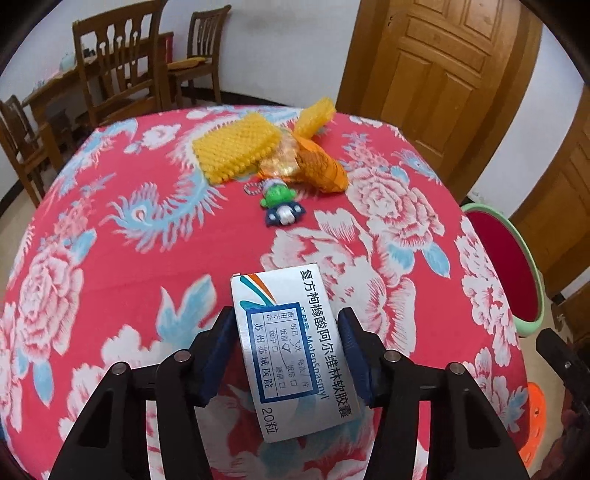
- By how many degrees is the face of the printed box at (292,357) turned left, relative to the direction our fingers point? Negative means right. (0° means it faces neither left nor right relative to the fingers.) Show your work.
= Normal (right, down, forward): (0.13, -0.52, -0.84)
Fingers: (-0.03, -0.21, 0.98)
Result: -7
